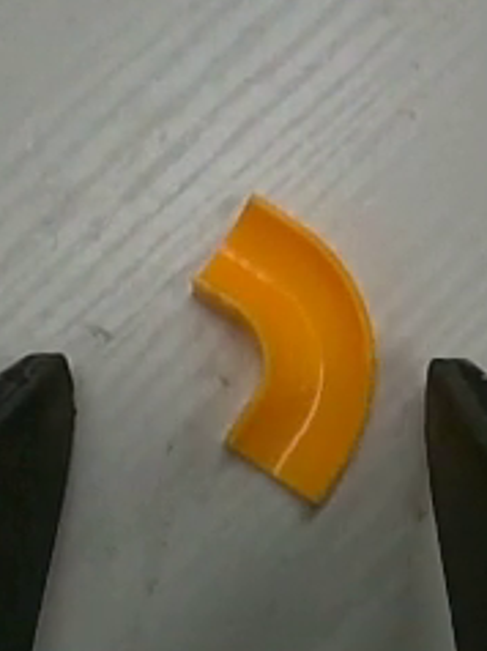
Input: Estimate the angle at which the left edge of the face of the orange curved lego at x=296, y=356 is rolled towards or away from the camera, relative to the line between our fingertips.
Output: 2° towards.
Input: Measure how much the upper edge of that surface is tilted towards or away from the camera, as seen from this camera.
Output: 2° away.
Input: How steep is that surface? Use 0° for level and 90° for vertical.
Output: 4°.
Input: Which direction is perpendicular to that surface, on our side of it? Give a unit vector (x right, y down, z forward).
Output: [-0.02, -0.07, -1.00]
